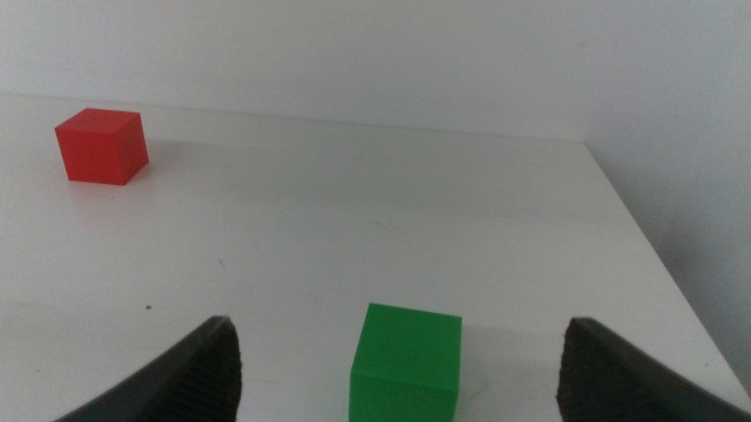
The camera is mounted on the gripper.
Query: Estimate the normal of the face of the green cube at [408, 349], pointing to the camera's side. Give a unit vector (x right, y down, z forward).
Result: x=0.05, y=-0.86, z=-0.51
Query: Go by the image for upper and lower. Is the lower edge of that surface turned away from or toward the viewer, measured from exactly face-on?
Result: Toward
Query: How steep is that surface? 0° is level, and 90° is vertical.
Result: 1 degree
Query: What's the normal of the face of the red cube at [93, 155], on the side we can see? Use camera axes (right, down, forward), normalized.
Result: x=-0.06, y=0.47, z=-0.88
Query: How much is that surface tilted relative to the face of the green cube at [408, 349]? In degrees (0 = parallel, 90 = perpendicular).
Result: 87 degrees
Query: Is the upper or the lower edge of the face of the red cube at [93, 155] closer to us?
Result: Upper
